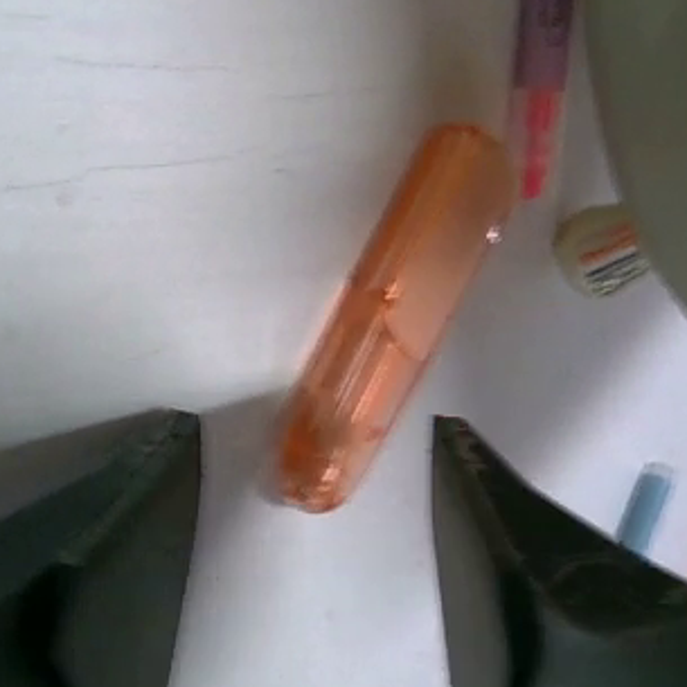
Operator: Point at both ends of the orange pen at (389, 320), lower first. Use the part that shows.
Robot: (295, 506) and (484, 132)
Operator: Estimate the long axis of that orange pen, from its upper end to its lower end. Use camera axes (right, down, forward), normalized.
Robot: (-0.45, 0.87, -0.22)
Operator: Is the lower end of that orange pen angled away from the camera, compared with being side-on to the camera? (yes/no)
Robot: No
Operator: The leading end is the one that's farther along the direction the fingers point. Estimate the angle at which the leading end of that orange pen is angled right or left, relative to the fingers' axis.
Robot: 29 deg right
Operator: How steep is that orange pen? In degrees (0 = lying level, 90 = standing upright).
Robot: 0 deg
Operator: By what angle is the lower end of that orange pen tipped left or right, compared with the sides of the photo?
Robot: 27 deg left
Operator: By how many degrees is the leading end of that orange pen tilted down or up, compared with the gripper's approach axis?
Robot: 24 deg up
